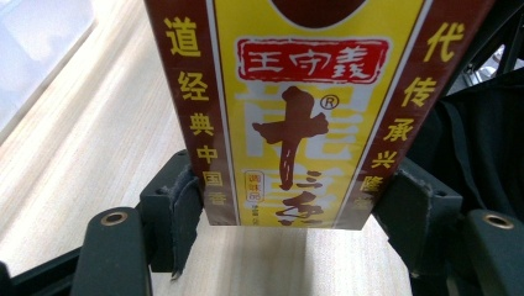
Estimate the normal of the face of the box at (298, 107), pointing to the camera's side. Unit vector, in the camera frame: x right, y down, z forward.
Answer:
x=-0.05, y=0.71, z=-0.70
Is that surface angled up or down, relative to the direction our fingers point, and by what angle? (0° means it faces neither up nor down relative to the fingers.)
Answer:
Down by 28 deg
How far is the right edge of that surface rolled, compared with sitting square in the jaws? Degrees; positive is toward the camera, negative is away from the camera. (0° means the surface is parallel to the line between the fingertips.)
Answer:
3
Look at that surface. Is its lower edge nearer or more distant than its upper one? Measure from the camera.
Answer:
More distant
